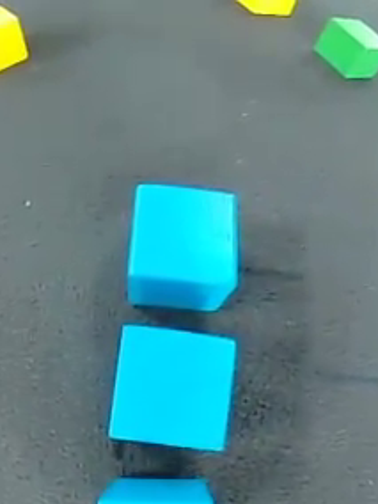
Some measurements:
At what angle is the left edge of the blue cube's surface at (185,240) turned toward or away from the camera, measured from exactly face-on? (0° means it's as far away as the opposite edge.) 8° toward the camera.
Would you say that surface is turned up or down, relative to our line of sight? Up.
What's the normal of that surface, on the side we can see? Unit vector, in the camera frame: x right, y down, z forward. x=0.13, y=-0.36, z=-0.92
